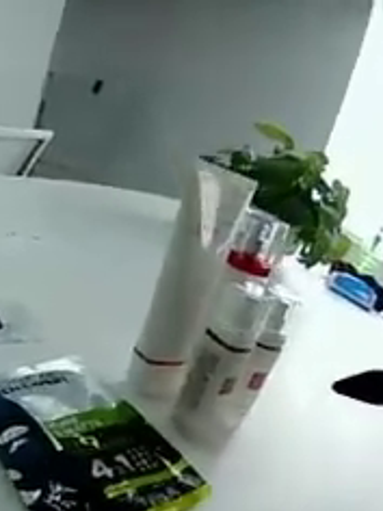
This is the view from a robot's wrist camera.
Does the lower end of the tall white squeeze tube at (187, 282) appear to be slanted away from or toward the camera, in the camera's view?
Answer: away
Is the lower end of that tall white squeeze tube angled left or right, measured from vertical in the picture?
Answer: left
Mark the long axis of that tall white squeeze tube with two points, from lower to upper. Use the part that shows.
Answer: (147, 398) and (224, 168)
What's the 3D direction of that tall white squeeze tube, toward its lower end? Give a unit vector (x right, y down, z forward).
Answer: [-0.31, 0.93, 0.20]
